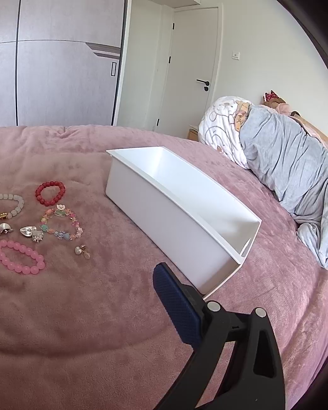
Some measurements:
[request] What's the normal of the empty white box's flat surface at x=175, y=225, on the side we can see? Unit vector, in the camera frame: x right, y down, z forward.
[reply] x=-0.62, y=0.32, z=-0.72
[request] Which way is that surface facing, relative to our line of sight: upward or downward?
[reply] Down
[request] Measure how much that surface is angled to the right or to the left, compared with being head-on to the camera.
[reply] 39° left
